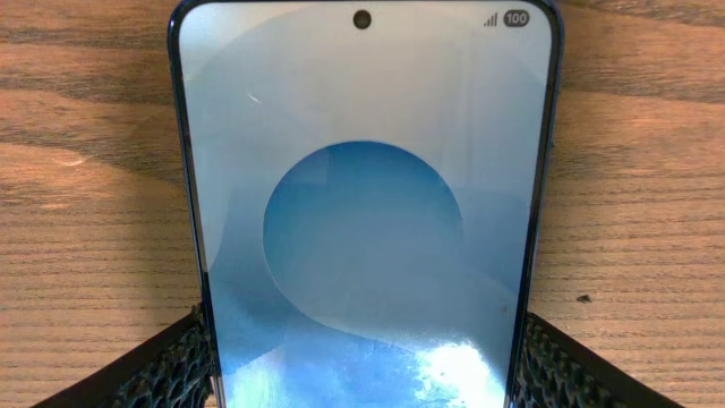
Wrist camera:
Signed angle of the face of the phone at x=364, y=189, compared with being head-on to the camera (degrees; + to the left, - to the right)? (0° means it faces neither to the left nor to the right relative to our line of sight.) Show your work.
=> Normal (right, down, forward): (-0.01, 0.27, -0.96)
Result: 0
